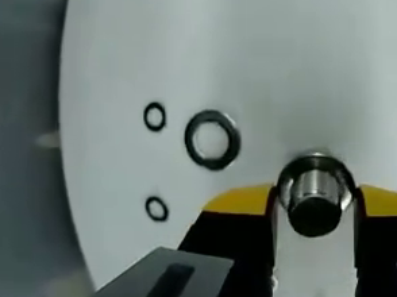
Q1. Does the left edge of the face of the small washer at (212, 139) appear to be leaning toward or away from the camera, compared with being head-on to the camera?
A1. away

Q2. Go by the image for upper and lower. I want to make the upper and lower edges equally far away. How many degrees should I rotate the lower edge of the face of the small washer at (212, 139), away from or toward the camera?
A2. turn it 7 degrees toward the camera

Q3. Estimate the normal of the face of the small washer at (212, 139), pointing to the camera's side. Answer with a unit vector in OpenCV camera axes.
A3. [-0.41, 0.14, -0.90]

